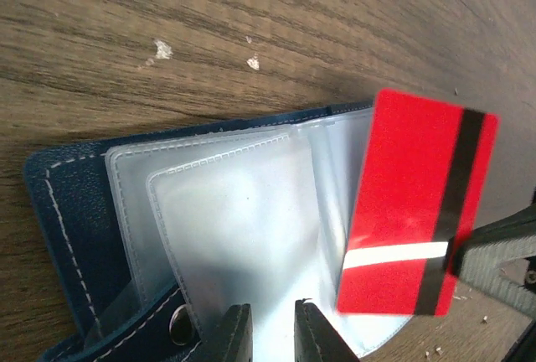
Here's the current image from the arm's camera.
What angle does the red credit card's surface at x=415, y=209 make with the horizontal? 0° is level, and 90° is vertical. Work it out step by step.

Normal (right, down, forward): [0.14, 0.12, -0.98]
Up: [0.65, -0.09, -0.76]
Result: 35 deg.

